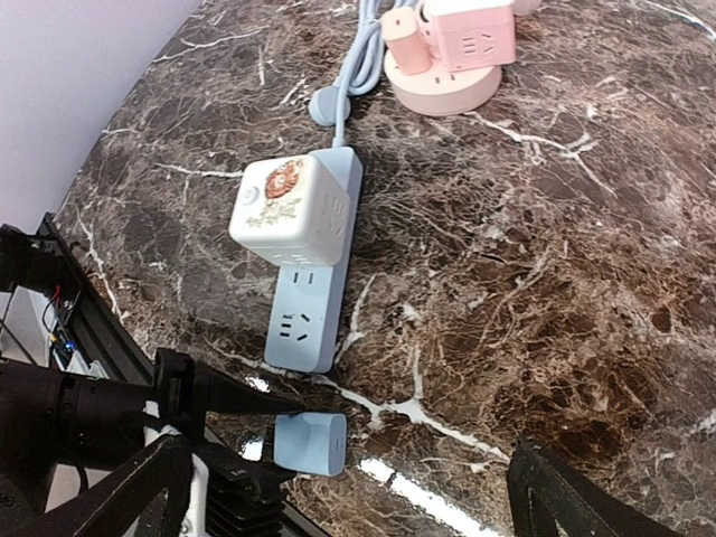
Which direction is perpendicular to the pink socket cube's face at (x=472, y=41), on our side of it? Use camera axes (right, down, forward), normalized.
[0.01, 0.94, -0.34]
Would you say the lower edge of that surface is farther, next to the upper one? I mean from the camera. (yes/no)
yes
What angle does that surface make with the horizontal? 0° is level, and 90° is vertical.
90 degrees
